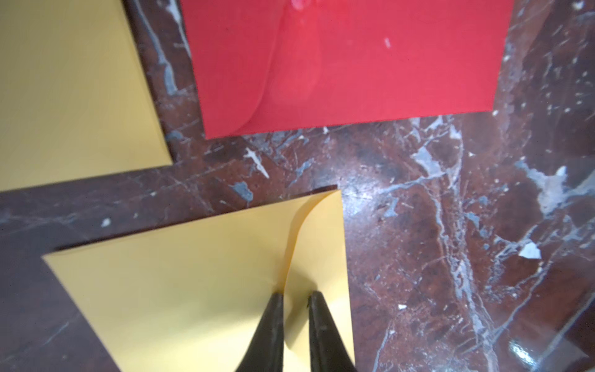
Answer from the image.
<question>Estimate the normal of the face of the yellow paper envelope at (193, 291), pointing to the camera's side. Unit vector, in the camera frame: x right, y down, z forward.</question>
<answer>x=0.15, y=0.27, z=-0.95</answer>
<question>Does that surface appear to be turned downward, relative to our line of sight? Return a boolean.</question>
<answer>True</answer>
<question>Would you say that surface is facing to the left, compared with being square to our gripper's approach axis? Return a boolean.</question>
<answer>False</answer>
